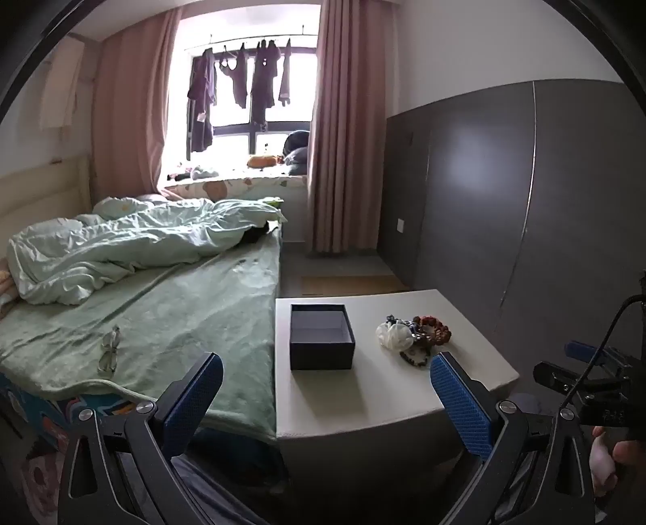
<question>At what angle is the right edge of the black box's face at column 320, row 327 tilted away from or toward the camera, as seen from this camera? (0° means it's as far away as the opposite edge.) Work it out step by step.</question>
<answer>Normal (right, down, forward): x=0.00, y=-0.95, z=-0.31
Result: 0 degrees.</answer>
